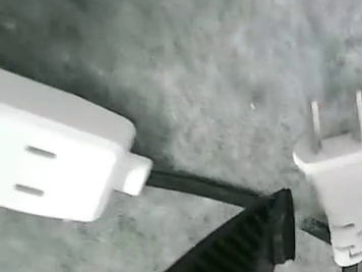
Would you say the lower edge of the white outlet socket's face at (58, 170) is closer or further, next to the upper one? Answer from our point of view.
Further.

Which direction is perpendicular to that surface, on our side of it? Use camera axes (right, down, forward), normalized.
[-0.06, 0.48, -0.87]

